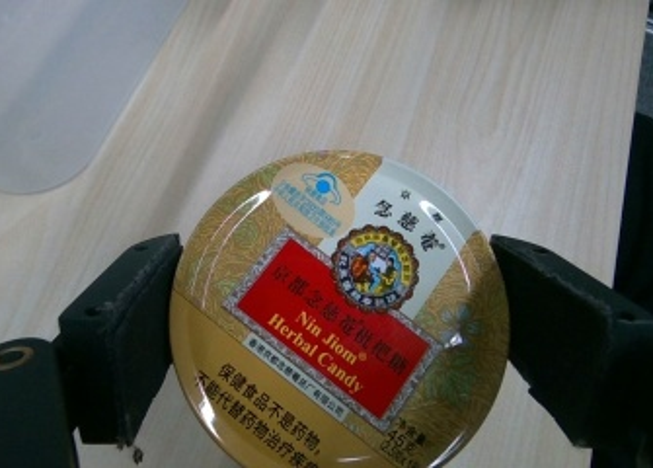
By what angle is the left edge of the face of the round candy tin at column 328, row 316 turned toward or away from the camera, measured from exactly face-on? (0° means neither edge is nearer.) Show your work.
Normal (right, down, forward): [0.09, -0.13, -0.99]
Result: Toward by 5 degrees
